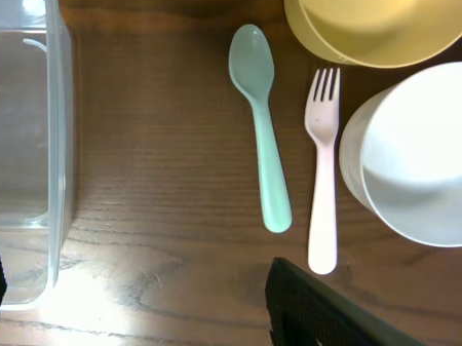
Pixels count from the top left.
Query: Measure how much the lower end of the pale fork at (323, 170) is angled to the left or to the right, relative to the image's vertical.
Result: Right by 1 degree.
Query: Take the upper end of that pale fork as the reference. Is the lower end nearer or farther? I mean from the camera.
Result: Farther.
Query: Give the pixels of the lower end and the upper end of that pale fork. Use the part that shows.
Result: (324, 275) and (321, 68)
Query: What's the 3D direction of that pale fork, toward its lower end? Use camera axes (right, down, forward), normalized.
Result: [0.03, 0.99, 0.14]
